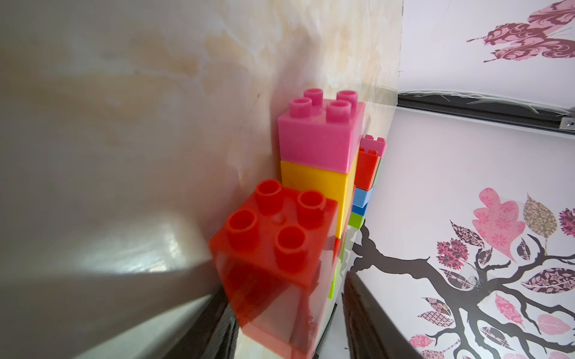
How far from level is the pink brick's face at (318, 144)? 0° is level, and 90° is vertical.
82°
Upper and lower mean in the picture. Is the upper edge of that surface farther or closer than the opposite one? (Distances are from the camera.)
Closer
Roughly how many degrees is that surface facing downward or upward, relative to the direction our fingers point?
Down by 5°
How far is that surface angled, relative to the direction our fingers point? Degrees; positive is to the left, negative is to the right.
24
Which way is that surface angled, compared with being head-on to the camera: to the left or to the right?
Left
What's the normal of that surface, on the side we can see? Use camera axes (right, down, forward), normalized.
(-0.41, 0.51, -0.75)
